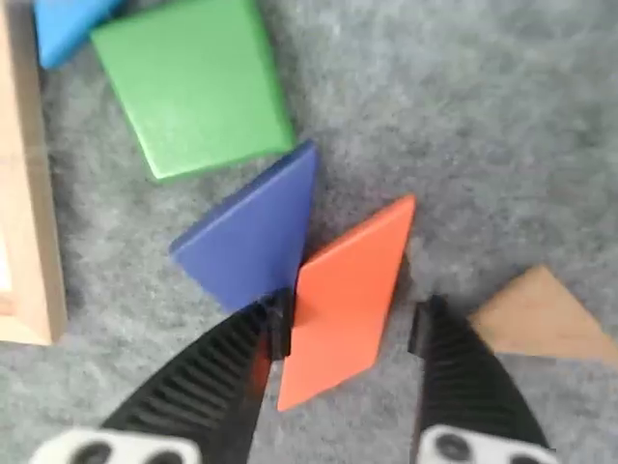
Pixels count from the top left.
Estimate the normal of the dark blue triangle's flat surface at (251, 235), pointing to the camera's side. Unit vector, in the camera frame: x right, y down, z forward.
(0.02, 0.51, -0.86)
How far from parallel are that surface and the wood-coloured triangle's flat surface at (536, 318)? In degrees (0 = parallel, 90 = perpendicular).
6°.
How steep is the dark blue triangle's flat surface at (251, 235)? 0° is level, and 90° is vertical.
5°.
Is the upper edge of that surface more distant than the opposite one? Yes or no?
No.
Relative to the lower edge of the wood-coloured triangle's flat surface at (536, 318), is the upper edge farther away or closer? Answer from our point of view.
Closer.
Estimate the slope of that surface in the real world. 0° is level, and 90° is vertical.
2°.
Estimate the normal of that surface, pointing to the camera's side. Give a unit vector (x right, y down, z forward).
(-0.02, 0.42, -0.91)
